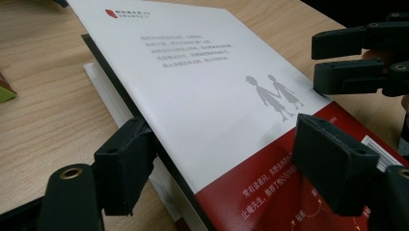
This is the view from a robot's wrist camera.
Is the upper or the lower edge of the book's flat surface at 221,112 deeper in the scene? the upper edge
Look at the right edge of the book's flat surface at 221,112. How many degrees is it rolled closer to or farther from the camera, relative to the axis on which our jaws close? 20° farther from the camera
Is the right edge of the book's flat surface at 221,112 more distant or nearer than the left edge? more distant
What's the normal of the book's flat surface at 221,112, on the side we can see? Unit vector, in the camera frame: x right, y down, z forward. [0.34, -0.60, -0.73]
